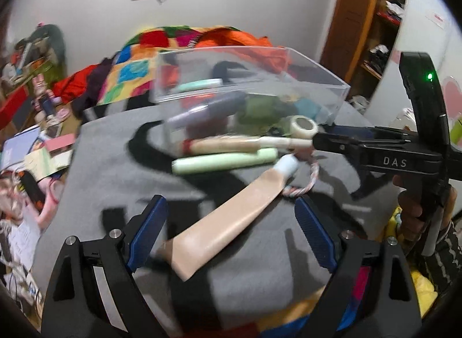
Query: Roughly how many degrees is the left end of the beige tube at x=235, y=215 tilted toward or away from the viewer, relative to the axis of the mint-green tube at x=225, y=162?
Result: 10 deg toward
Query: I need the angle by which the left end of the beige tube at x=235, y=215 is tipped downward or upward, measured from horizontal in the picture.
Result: 40 deg down
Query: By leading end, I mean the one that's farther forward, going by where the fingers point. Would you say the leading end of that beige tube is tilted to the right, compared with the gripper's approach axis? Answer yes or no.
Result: yes
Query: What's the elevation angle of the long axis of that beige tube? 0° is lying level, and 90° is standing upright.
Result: 2 deg
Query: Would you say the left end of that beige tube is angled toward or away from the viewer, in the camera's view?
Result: toward
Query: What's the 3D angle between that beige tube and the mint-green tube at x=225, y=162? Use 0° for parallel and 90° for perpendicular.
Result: 31 deg
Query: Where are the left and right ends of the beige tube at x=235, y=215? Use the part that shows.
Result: x=169, y=264 and x=296, y=158
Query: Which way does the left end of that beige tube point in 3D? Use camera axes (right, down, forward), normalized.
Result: x=-0.73, y=0.53, z=-0.43
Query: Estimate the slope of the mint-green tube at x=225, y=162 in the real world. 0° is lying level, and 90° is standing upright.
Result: 1 deg
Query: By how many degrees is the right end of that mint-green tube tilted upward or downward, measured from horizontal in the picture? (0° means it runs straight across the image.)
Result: 7 deg up
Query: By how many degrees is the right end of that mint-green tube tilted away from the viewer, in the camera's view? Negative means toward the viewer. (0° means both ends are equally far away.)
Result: 8
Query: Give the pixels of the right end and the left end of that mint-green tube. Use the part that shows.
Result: x=278, y=155 and x=172, y=168
